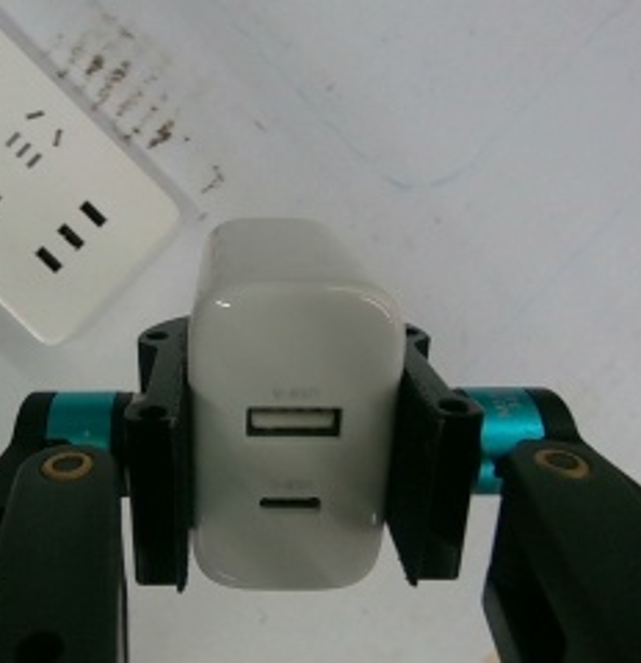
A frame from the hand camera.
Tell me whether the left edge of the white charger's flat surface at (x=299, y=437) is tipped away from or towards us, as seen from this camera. towards
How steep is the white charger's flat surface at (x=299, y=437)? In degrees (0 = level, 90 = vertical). 13°
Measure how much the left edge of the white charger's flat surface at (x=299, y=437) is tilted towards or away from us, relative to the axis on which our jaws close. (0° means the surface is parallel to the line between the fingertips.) towards by 1°
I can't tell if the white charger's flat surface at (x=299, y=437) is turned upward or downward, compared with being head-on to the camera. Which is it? down
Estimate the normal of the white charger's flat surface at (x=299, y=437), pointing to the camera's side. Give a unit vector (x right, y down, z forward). x=0.18, y=0.31, z=-0.93
